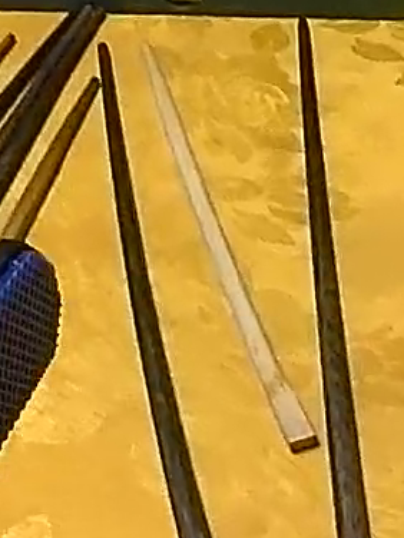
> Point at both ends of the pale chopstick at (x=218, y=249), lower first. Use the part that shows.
(x=304, y=451) and (x=143, y=42)
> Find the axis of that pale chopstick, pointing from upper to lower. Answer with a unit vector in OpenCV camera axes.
(0.25, 0.71, -0.66)
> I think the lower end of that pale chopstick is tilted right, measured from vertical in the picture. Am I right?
Yep.
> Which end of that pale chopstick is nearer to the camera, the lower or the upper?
Lower.
